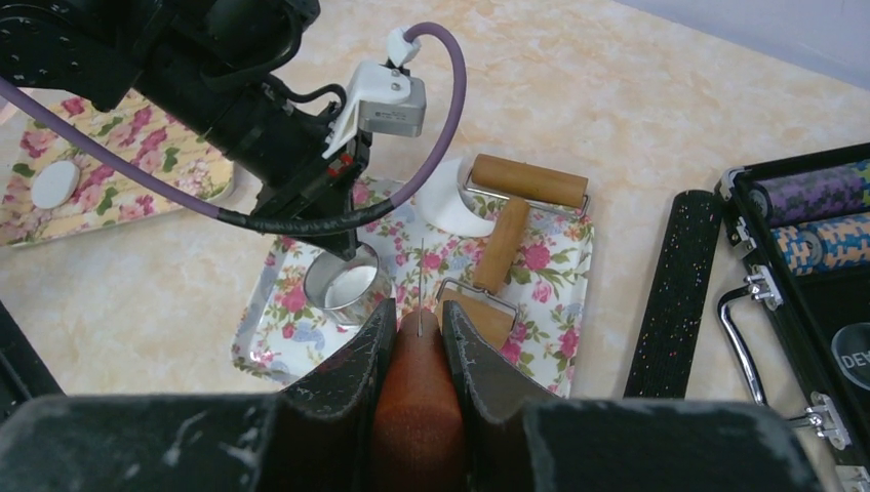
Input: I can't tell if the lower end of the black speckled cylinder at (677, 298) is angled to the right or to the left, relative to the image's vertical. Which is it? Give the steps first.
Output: Ends: lower (652, 406); upper (701, 190)
Result: left
